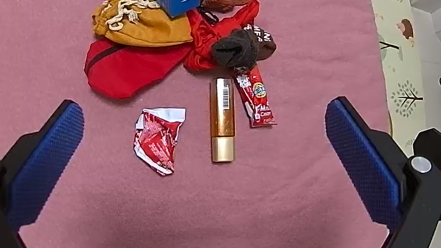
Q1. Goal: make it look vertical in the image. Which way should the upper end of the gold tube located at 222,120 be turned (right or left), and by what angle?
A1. Turn it 2 degrees right

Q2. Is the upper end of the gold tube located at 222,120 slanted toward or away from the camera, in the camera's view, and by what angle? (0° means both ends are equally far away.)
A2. 3 degrees away

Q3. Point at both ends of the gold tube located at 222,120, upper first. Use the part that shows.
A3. 221,78 and 223,161

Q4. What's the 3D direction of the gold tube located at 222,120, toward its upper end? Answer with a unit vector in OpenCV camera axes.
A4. [-0.03, -1.00, 0.04]

